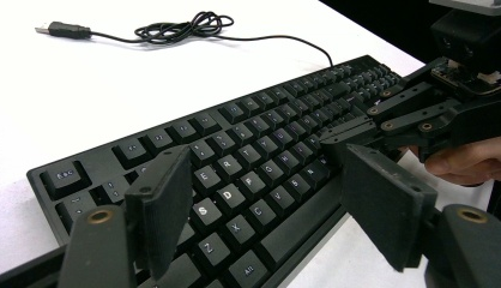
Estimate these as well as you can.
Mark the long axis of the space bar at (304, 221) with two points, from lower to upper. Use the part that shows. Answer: (264, 262) and (344, 181)
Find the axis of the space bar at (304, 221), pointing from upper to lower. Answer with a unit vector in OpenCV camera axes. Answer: (-0.68, 0.37, -0.63)
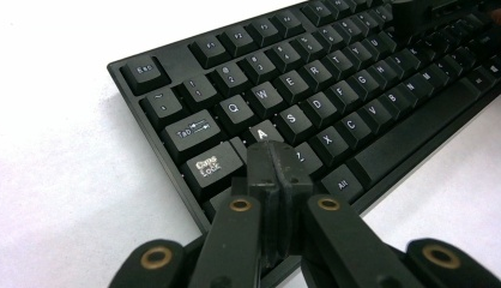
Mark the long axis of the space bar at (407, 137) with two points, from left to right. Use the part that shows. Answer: (356, 178) and (471, 86)
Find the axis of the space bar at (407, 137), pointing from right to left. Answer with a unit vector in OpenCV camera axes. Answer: (-0.80, 0.45, -0.41)
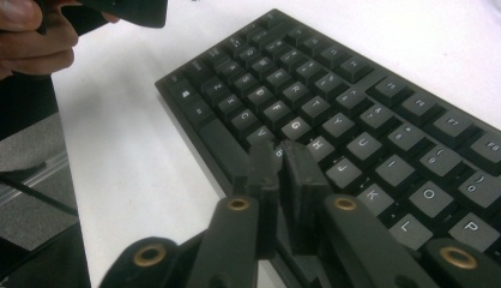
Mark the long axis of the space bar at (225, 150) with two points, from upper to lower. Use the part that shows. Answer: (207, 124) and (244, 177)
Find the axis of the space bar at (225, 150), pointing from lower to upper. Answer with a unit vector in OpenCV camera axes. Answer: (-0.51, -0.64, 0.58)
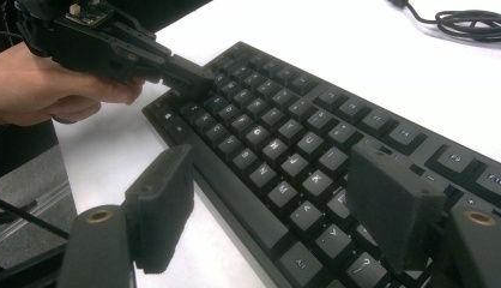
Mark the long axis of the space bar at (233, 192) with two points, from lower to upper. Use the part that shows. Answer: (282, 248) and (186, 139)
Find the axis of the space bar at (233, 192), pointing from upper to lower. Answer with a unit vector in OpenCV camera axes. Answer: (0.59, 0.51, -0.62)
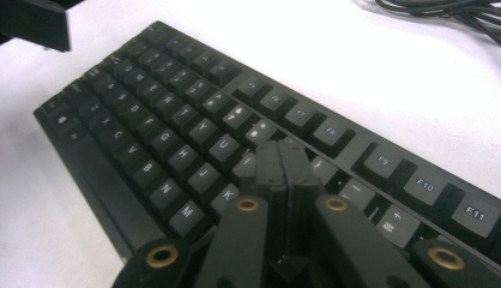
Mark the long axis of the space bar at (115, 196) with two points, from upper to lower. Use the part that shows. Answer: (78, 142) and (151, 247)
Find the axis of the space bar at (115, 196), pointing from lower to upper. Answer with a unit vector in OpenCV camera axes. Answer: (-0.69, -0.51, 0.51)
